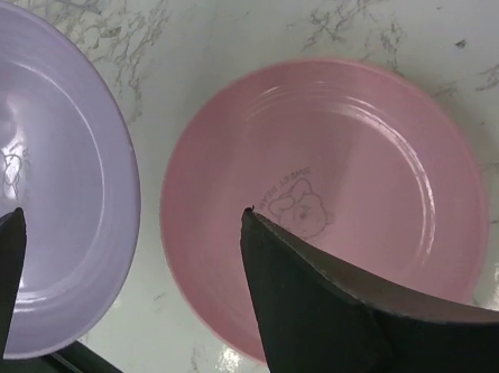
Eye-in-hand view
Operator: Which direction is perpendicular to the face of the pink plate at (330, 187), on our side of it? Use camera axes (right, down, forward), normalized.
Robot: x=-0.31, y=0.00, z=-0.95
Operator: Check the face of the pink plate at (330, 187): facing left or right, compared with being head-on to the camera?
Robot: left
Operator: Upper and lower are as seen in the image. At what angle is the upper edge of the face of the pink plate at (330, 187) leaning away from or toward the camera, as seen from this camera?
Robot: 0 deg
